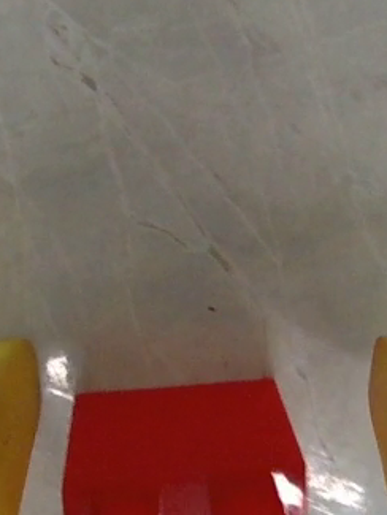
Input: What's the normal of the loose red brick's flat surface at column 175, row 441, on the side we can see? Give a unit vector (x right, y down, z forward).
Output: (-0.01, -0.91, -0.42)
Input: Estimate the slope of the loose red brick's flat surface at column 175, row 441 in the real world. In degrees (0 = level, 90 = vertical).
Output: 88 degrees
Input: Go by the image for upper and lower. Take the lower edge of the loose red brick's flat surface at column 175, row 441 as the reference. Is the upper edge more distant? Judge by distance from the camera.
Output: yes
